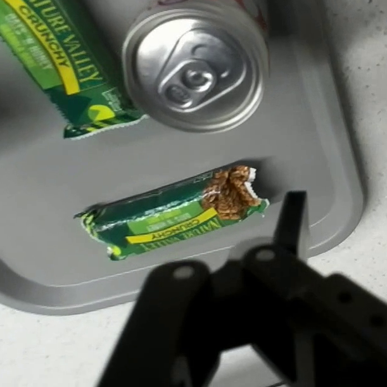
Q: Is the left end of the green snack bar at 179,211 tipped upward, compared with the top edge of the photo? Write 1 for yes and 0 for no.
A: 0
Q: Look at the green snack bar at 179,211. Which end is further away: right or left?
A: the left end
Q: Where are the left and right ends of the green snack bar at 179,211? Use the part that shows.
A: 84,243 and 263,183
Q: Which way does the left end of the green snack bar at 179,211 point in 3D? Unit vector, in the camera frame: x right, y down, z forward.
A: x=-0.89, y=0.31, z=0.33
